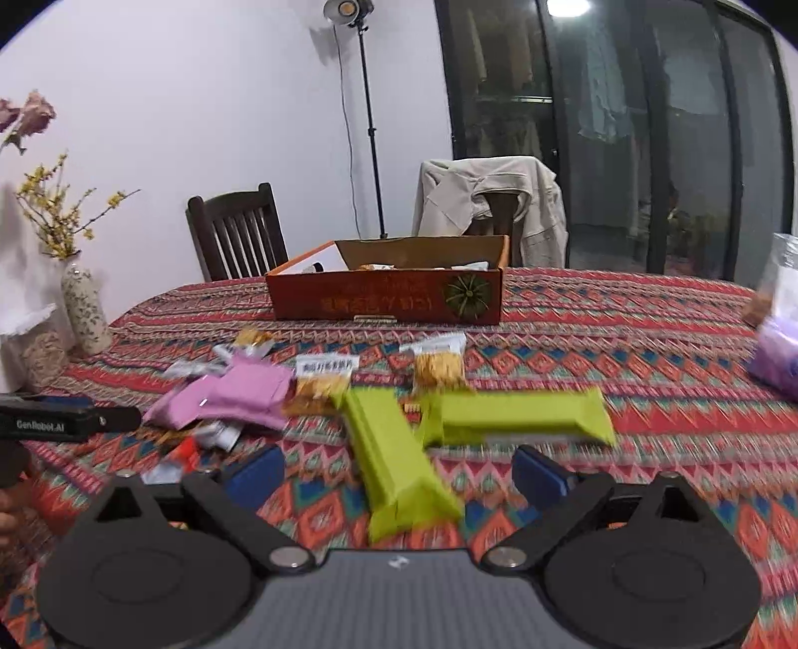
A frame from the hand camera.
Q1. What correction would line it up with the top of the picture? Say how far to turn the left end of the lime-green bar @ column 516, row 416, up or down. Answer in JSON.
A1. {"turn": "up", "degrees": 3}

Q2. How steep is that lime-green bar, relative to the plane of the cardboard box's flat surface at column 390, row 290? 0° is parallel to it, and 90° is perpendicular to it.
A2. 12°.

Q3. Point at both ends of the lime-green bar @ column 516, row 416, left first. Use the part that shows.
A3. column 416, row 420 and column 615, row 408

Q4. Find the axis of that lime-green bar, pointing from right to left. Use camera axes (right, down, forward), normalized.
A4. (-0.99, 0.06, 0.12)

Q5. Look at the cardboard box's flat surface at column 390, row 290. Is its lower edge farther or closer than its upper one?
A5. Farther.

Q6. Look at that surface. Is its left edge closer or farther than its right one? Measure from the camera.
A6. Farther.

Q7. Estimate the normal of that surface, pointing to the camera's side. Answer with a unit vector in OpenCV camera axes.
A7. (-0.29, 0.47, -0.84)

